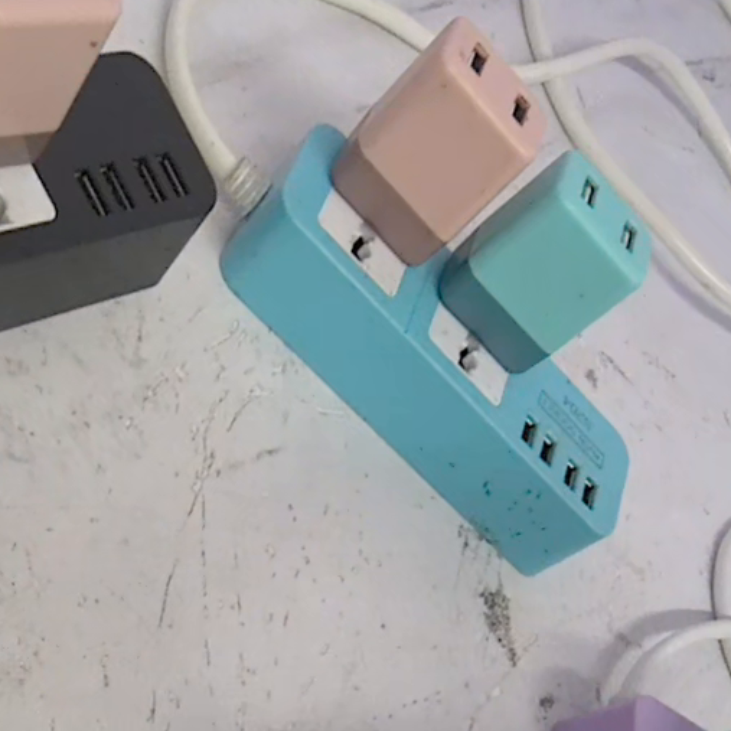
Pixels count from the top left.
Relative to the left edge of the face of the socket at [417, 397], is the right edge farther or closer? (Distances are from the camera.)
closer

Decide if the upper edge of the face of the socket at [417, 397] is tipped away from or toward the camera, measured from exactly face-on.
toward the camera

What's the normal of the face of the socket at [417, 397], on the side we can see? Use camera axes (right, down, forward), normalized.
(-0.20, 0.55, -0.81)

